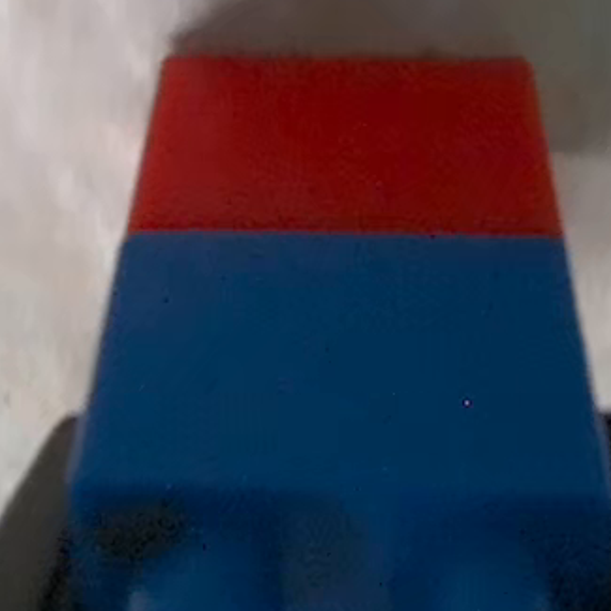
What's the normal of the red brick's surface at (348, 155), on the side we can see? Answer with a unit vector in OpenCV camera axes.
[0.02, -0.76, -0.66]
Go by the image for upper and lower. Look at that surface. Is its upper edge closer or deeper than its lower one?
deeper
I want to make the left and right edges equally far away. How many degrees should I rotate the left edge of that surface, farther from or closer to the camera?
turn it 3° farther from the camera
